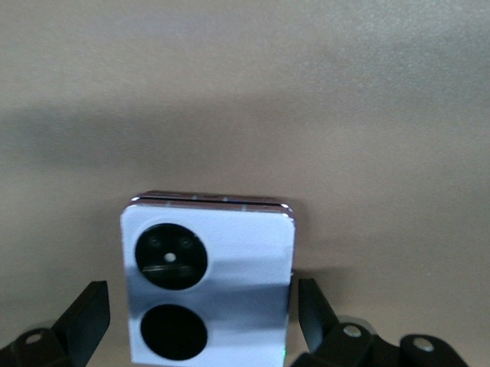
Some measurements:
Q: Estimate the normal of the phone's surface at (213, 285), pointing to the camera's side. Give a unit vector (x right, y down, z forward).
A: x=-0.01, y=0.31, z=-0.95
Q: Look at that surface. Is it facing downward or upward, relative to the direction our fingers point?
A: downward
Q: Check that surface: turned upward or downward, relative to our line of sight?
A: downward
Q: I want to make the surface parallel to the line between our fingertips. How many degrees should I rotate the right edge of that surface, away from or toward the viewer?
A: turn it 4° away from the viewer
